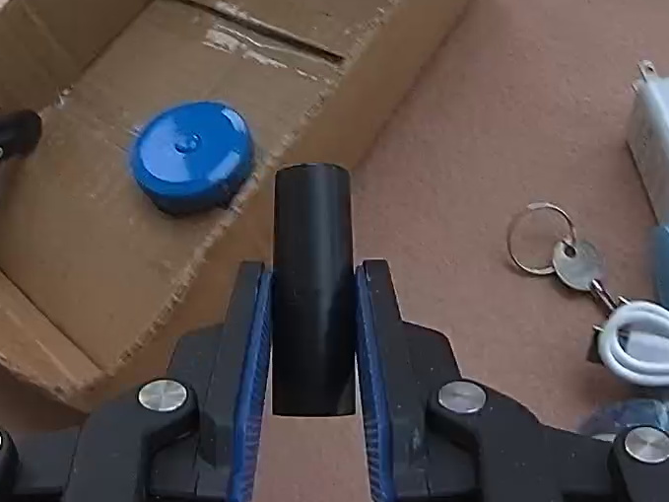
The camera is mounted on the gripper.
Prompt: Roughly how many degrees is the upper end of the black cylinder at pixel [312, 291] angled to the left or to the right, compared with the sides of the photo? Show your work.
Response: Ends: upper [305, 163]; lower [320, 418]
Result: Left by 3°

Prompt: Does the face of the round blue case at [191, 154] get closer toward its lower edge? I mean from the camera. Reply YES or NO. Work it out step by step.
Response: Normal (right, down, forward): [-0.15, -0.45, -0.88]
Result: YES

